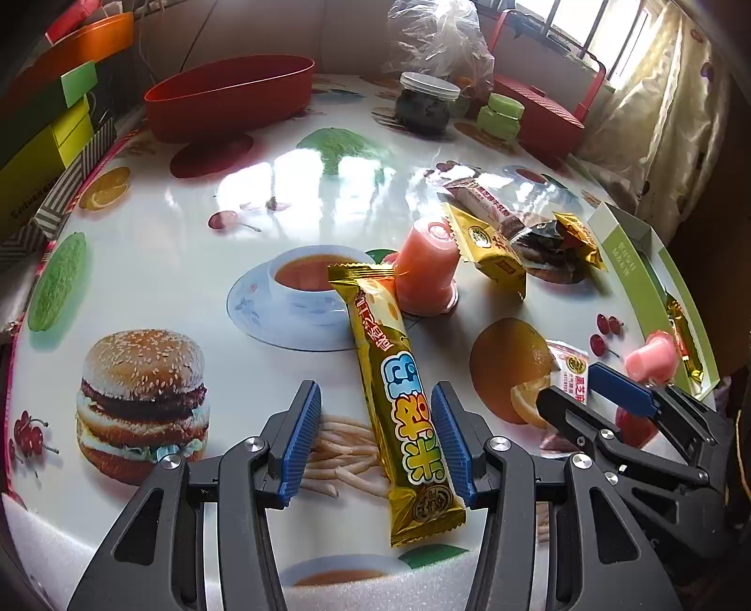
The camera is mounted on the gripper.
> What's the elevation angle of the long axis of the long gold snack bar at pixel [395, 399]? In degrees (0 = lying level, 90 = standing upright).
2 degrees
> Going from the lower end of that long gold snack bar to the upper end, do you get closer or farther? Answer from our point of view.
farther
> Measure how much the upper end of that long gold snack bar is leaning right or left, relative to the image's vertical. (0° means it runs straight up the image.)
left by 14 degrees
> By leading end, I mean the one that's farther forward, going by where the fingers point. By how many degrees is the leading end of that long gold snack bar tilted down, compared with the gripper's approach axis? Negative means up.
-50
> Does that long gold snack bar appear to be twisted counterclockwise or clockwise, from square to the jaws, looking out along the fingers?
counterclockwise
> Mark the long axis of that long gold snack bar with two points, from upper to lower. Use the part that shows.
[359, 258] and [429, 537]
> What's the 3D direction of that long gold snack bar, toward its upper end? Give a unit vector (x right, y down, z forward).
(-0.23, -0.87, 0.43)
